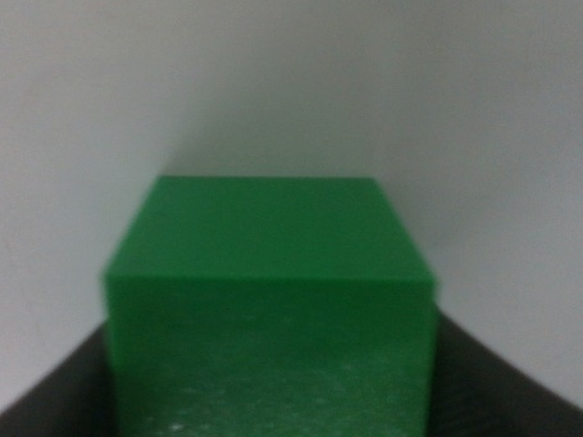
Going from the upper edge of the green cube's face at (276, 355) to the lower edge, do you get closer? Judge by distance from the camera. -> nope
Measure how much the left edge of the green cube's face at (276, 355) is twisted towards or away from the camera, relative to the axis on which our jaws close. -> 2 degrees towards
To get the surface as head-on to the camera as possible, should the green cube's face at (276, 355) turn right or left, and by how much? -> turn it 5 degrees left
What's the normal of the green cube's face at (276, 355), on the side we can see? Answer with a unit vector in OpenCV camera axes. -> x=0.10, y=0.24, z=-0.96
